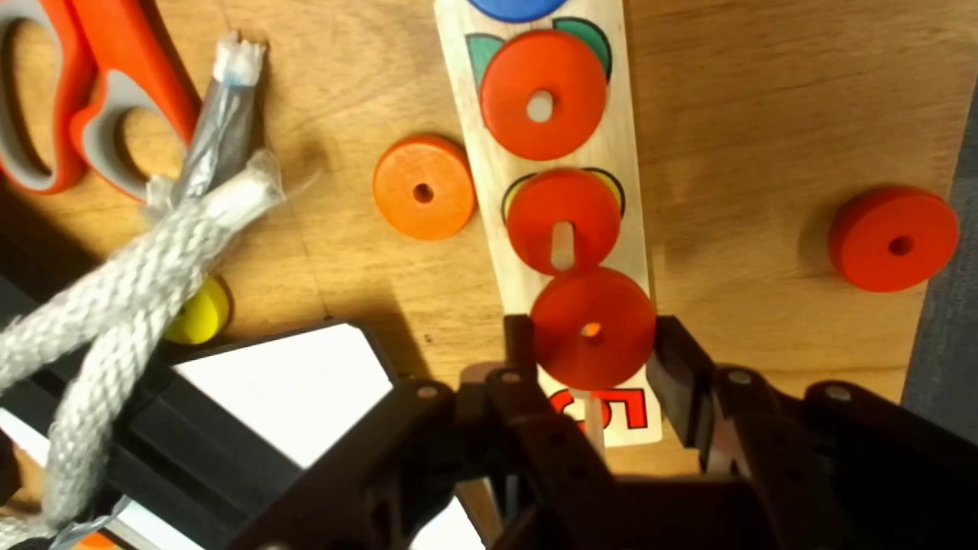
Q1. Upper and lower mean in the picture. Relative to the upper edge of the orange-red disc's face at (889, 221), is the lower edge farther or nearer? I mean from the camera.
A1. Farther.

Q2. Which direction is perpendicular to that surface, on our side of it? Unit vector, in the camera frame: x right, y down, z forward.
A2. (-0.09, 0.47, -0.88)

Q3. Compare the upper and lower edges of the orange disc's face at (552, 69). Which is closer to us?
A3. Upper.

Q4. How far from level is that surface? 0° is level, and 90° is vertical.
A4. 3 deg.

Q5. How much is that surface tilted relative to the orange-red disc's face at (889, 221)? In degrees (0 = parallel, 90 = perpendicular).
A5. 3 deg.

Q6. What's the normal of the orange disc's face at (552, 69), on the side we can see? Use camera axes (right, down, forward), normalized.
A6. (-0.06, 0.51, -0.86)

